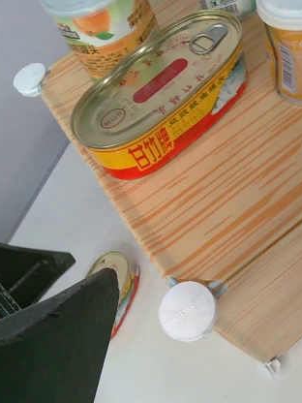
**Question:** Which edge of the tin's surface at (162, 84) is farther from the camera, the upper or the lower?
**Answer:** Upper.

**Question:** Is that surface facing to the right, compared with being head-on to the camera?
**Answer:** No.

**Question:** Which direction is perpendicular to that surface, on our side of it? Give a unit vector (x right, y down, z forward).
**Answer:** x=-0.37, y=-0.50, z=-0.78

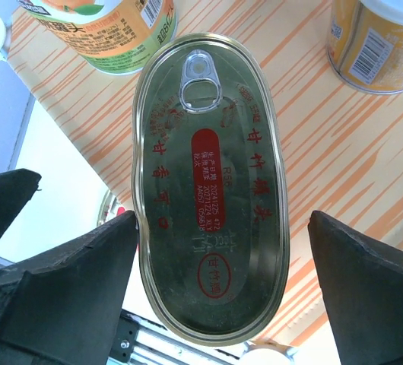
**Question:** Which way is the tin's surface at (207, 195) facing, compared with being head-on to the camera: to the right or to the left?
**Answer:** Left.

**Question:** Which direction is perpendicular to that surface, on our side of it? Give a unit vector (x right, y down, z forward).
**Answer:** x=-0.20, y=-0.15, z=-0.97

